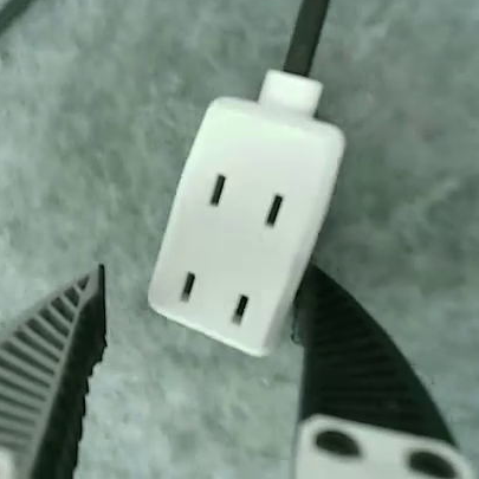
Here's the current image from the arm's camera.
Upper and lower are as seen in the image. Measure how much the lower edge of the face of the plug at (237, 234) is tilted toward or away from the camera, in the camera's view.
away by 13 degrees
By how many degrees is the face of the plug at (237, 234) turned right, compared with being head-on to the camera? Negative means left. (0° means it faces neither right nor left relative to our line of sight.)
-12
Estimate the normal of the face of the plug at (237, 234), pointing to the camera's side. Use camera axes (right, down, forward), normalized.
(-0.20, 0.23, -0.95)
